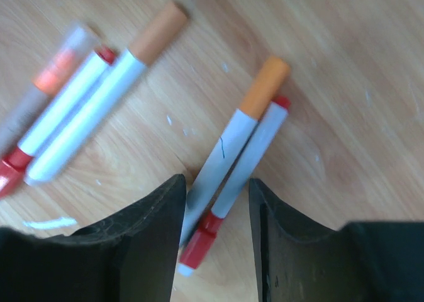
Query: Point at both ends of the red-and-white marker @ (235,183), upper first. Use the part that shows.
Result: (285,97) and (182,273)
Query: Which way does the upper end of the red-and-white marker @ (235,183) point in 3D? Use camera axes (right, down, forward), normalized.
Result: x=0.47, y=-0.85, z=-0.23
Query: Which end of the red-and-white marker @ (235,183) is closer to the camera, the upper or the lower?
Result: the upper end
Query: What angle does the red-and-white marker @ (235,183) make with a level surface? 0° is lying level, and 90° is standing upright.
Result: 1°
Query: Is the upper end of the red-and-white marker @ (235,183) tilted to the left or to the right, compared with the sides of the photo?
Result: to the right
